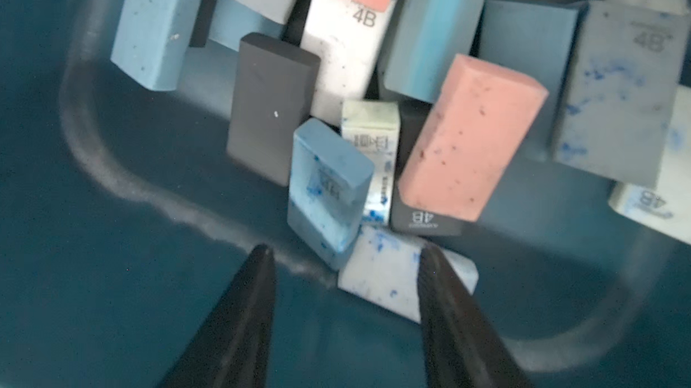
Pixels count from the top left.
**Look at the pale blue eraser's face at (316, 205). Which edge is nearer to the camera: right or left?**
The right edge.

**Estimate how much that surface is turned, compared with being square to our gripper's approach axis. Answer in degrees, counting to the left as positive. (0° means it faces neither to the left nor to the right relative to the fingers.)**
36

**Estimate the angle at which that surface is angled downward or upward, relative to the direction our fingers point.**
2 degrees downward.

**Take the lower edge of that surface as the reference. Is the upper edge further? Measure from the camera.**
No.

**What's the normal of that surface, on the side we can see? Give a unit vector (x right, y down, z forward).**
(-0.60, 0.59, -0.53)

